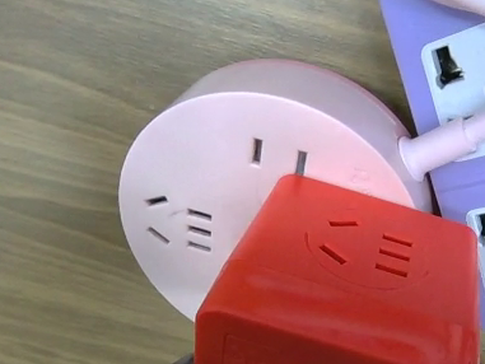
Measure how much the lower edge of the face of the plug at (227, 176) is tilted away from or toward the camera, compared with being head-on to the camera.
Away by 24°
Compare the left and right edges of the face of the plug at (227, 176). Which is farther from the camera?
Left
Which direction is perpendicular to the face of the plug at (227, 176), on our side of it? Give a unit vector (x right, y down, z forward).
[-0.35, 0.38, -0.86]
